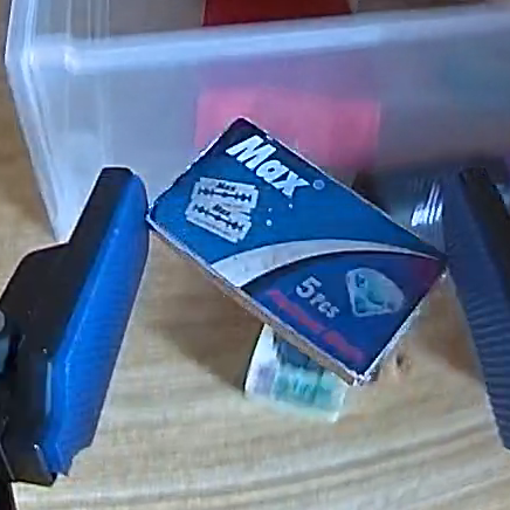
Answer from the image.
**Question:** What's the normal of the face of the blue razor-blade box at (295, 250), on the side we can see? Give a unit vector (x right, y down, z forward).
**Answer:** x=-0.07, y=-0.33, z=-0.94

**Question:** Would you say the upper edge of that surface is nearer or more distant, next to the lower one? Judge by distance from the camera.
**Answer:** More distant.

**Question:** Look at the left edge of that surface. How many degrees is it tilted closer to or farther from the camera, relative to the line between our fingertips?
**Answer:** 2 deg farther.

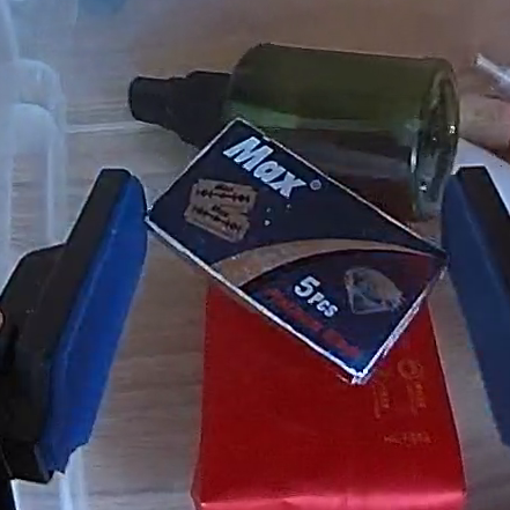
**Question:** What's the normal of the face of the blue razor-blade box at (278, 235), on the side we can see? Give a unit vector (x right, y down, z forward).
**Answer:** x=-0.03, y=-0.24, z=-0.97

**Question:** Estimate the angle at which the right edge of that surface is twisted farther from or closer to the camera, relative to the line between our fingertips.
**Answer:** 1 deg farther.

